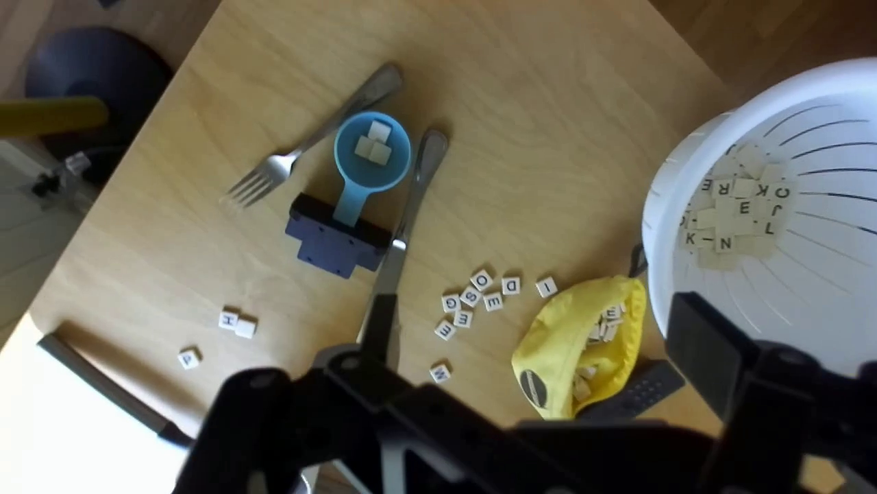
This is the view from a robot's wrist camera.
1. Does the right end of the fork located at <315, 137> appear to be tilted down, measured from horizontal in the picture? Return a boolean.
false
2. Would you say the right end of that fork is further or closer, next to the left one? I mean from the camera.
closer
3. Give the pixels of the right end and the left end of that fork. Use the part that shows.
<398, 69> and <229, 206>
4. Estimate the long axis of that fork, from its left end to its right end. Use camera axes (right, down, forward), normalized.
x=0.80, y=-0.57, z=-0.18
